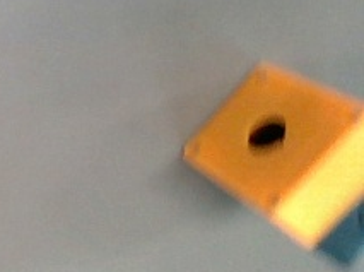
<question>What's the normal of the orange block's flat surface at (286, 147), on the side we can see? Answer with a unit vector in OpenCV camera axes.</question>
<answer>x=-0.58, y=-0.48, z=-0.66</answer>
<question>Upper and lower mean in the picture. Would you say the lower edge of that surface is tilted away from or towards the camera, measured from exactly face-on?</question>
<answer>Towards.</answer>
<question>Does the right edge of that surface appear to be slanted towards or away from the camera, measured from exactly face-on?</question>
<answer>Towards.</answer>
